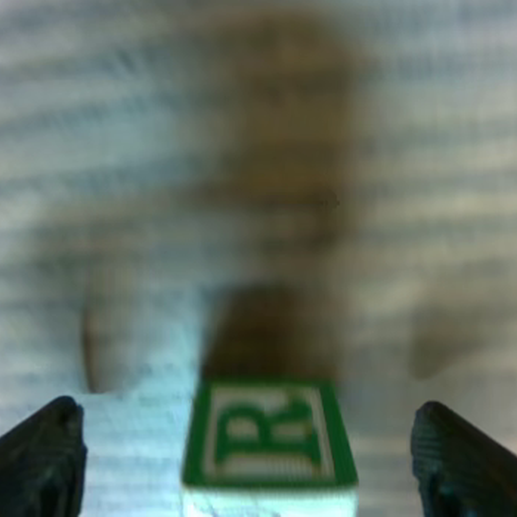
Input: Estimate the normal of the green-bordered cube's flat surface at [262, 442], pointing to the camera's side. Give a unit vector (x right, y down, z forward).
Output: [0.02, -0.91, -0.42]
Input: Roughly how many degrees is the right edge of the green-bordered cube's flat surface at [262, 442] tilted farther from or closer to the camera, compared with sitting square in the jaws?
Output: Farther by 1°
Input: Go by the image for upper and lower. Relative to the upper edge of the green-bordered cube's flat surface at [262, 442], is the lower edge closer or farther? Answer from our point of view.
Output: Closer
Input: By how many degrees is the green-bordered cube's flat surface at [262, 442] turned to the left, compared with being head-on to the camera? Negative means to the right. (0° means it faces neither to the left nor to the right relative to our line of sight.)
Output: -2
